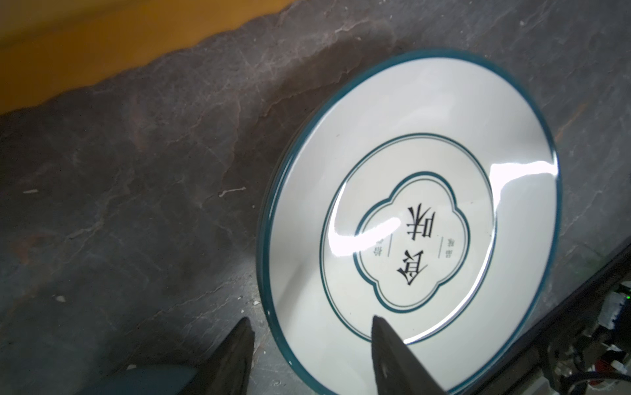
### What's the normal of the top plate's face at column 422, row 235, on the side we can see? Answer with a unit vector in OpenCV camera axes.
x=0.24, y=0.14, z=-0.96

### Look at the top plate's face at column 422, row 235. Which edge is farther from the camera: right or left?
Right

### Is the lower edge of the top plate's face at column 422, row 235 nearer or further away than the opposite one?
Further away

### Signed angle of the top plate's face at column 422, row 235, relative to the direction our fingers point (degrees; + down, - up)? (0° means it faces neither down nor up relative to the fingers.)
-17

